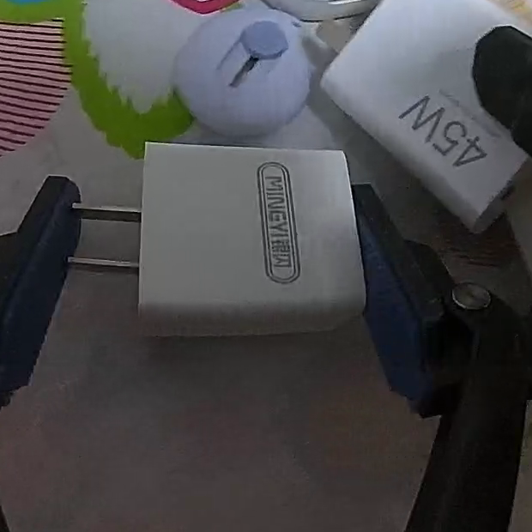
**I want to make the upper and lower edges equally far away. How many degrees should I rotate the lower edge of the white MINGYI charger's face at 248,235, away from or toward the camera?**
Turn it away from the camera by 17°

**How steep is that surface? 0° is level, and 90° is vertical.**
1°

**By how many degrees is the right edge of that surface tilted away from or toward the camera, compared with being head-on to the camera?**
Away by 7°

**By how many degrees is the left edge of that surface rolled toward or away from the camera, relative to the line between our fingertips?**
Toward by 2°

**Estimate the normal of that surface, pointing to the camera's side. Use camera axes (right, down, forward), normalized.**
[0.15, -0.23, -0.96]

